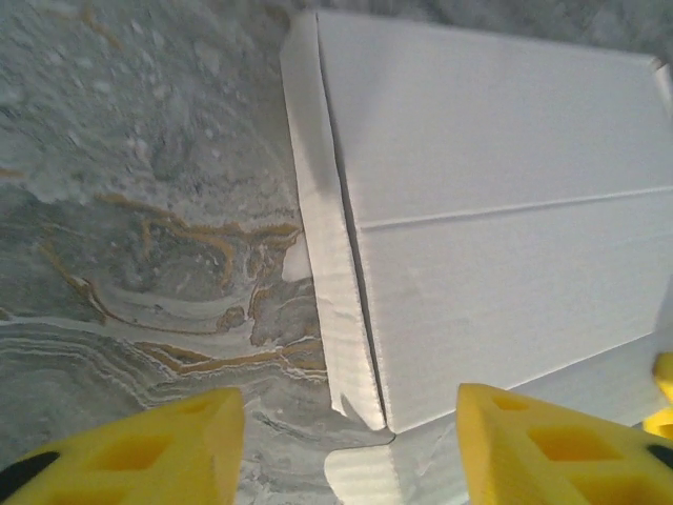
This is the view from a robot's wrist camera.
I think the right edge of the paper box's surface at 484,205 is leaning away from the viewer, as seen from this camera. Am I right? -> yes
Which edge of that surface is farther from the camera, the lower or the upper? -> upper
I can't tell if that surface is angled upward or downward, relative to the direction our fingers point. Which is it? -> up
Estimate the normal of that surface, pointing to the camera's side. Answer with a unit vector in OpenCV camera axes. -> (0.44, -0.17, -0.88)
